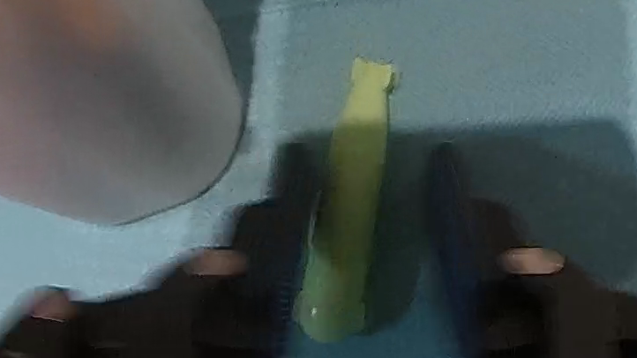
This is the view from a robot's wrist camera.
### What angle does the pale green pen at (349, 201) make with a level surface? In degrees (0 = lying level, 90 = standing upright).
3 degrees

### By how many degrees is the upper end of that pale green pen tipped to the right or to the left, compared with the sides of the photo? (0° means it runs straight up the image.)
to the right by 10 degrees

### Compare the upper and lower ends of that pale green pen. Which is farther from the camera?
the upper end

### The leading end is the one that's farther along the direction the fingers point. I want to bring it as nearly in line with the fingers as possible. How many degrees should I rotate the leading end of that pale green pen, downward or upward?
turn it downward by 45 degrees

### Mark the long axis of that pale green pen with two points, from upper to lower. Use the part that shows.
(374, 59) and (323, 343)

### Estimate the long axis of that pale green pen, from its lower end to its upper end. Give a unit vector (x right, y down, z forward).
[0.19, -0.96, 0.21]

